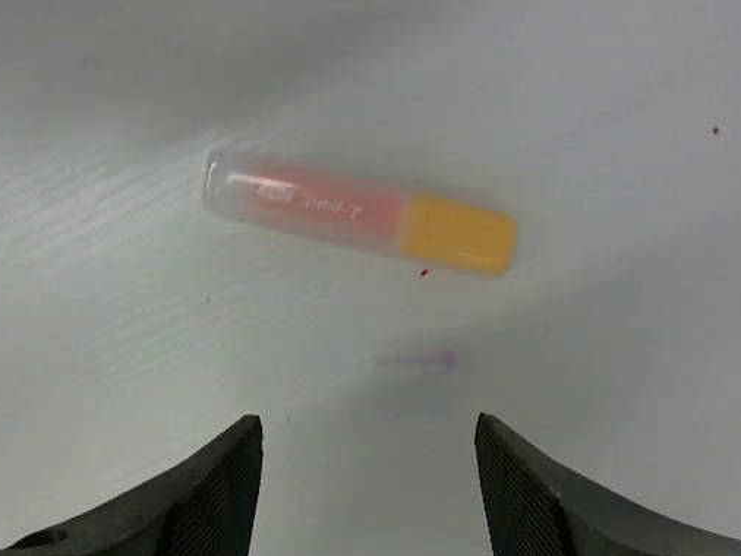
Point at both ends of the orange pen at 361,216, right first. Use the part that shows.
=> 514,251 and 203,180
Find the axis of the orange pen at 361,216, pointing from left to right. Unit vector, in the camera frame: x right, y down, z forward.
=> x=0.98, y=0.22, z=0.02
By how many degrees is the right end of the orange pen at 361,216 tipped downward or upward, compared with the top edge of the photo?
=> Down by 13 degrees.
